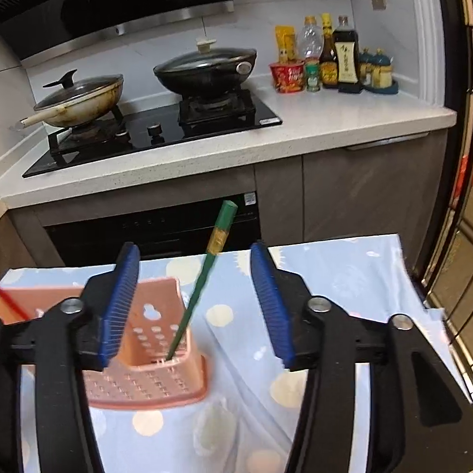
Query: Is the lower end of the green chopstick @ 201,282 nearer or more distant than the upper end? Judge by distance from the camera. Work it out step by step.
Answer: Ends: lower 168,361; upper 232,201
Axis, upper to lower (right, down, forward): (-0.34, 0.88, 0.32)
Result: More distant
